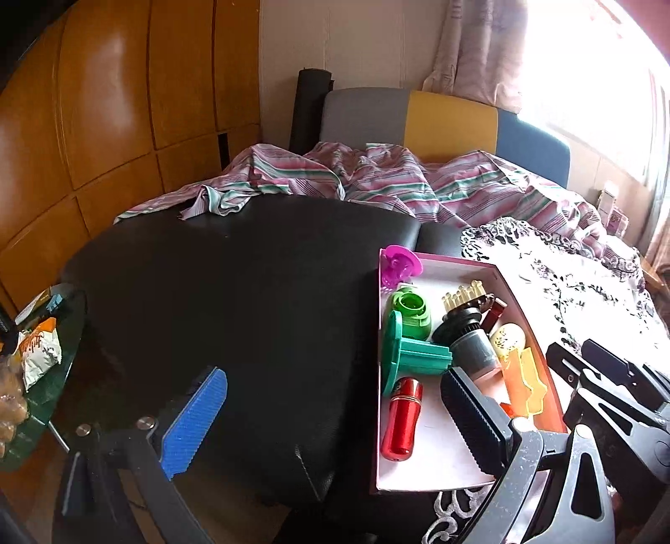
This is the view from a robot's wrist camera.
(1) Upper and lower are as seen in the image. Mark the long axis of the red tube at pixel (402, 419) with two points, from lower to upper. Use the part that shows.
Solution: (394, 461) and (409, 377)
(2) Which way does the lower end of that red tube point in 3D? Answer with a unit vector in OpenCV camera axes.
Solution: x=-0.28, y=0.57, z=-0.77
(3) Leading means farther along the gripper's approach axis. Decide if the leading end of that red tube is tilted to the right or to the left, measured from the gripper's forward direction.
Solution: right
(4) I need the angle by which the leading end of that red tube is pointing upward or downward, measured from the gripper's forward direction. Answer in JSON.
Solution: {"direction": "up", "degrees": 26}
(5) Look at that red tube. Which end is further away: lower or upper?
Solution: upper
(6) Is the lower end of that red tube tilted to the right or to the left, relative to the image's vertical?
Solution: left
